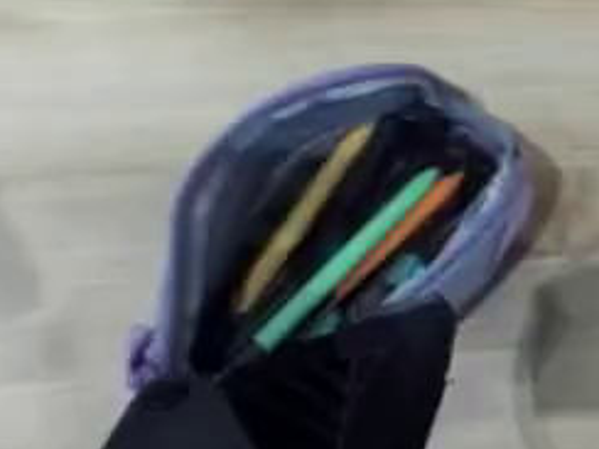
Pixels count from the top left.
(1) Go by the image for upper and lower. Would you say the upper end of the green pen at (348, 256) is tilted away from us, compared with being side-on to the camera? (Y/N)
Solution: Y
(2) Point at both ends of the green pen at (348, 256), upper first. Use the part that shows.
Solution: (434, 169) and (258, 348)
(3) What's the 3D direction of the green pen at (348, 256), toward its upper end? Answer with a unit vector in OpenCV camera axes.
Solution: (0.68, -0.71, 0.15)
